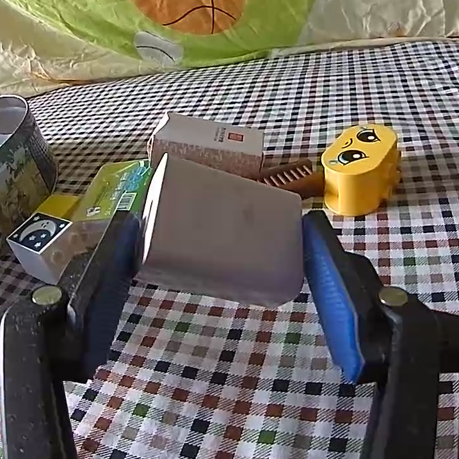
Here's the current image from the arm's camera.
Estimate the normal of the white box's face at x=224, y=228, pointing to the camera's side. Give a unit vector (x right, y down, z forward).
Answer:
x=0.37, y=-0.29, z=-0.88
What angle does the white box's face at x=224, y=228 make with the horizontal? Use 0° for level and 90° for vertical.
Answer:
44°
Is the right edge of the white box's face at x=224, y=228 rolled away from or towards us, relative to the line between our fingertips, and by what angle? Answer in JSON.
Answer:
{"direction": "away", "degrees": 20}
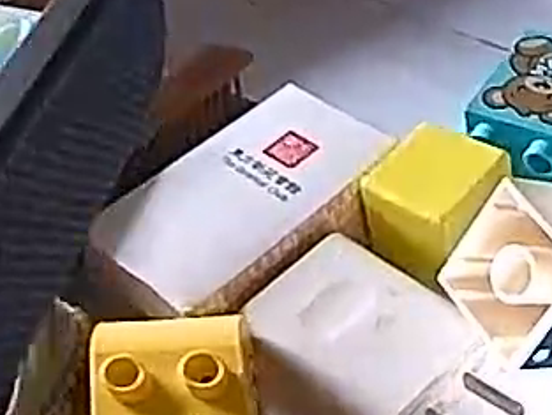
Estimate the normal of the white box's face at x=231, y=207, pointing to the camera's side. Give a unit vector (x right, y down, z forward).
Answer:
x=-0.14, y=-0.67, z=-0.73
